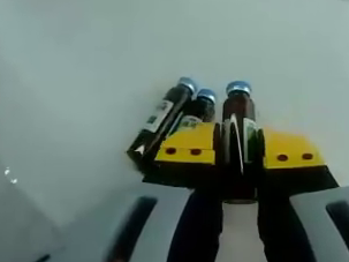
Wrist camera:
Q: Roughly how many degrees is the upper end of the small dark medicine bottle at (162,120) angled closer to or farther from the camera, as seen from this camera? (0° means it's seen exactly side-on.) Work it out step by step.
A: Ends: upper (191,79); lower (133,160)
Axis, lower to upper (right, down, forward): [0.50, -0.77, 0.38]
Result: 24° farther
